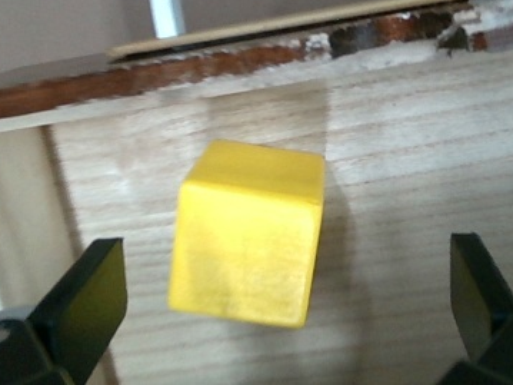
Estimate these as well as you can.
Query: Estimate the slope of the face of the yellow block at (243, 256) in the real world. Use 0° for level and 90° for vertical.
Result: 7 degrees.
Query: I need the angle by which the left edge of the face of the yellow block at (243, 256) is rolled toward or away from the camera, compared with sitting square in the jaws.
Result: 3 degrees away.
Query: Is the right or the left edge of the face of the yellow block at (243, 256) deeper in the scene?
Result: Left.
